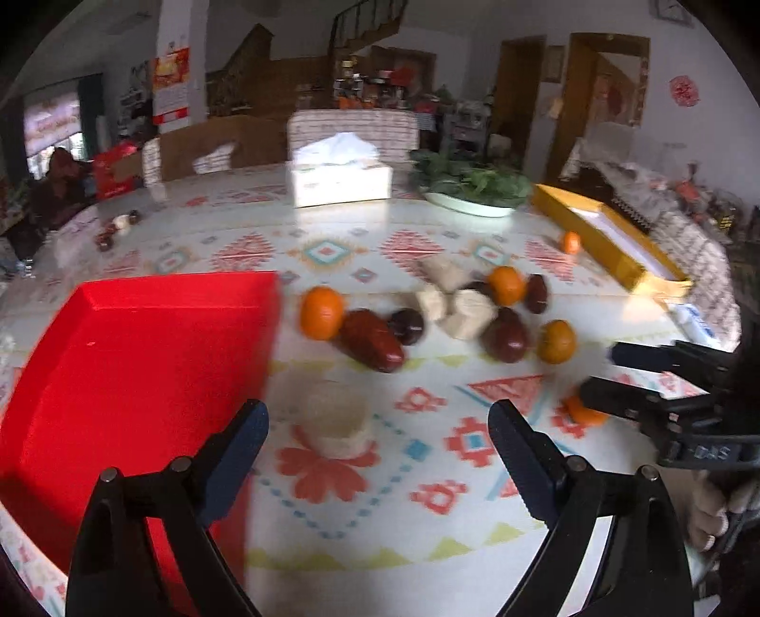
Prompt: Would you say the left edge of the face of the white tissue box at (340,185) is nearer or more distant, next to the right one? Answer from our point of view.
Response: Nearer.

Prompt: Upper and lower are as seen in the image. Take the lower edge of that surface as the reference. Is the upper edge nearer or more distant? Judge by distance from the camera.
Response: Nearer.

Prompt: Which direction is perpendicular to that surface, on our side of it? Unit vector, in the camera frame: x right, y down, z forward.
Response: (0.40, 0.60, -0.69)

